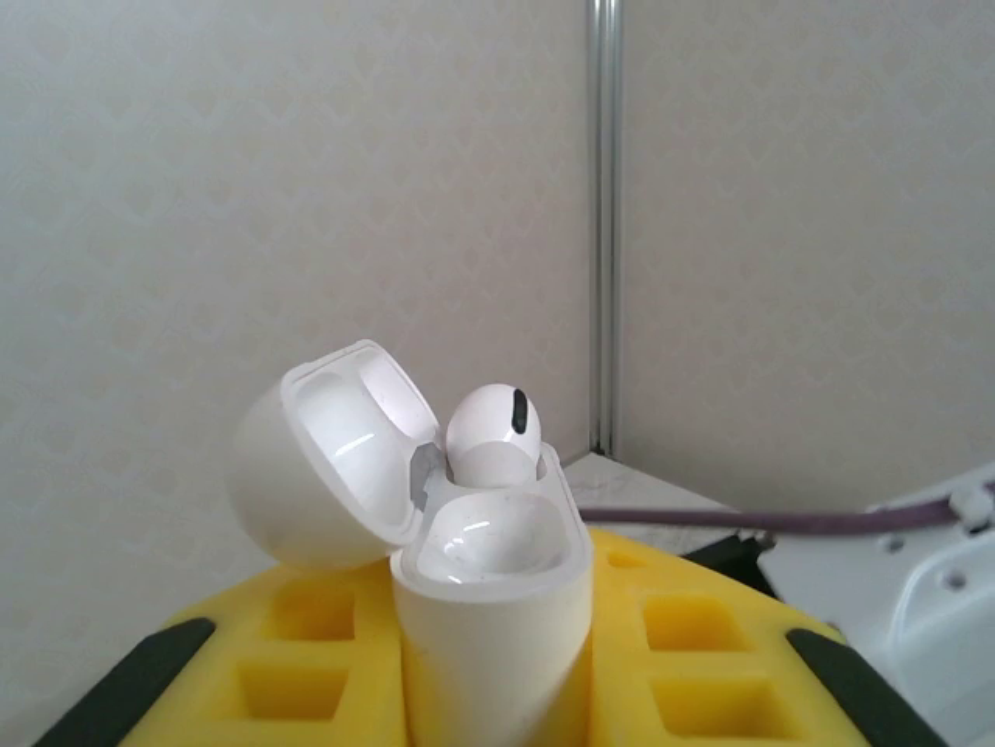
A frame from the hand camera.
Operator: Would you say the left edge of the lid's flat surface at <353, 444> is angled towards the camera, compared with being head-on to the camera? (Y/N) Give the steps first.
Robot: Normal (right, down, forward): (0.71, -0.65, -0.27)
Result: Y
